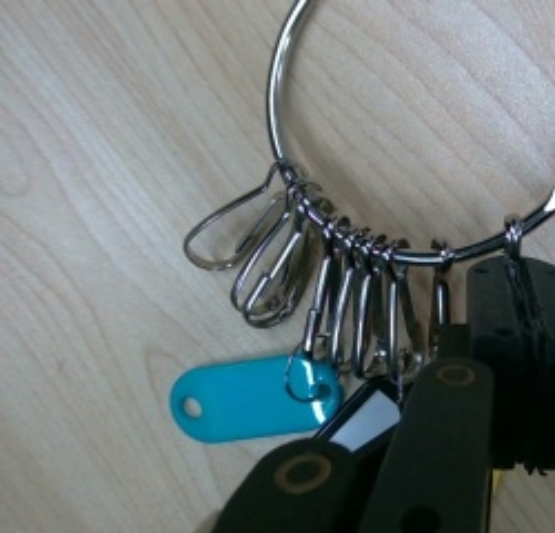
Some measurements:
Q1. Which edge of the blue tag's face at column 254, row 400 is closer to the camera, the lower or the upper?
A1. The upper edge

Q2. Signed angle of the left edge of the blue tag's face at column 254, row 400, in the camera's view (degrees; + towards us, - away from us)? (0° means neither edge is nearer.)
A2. -26

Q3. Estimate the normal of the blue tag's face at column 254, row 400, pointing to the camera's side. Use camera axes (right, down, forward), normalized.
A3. x=-0.39, y=0.12, z=-0.91

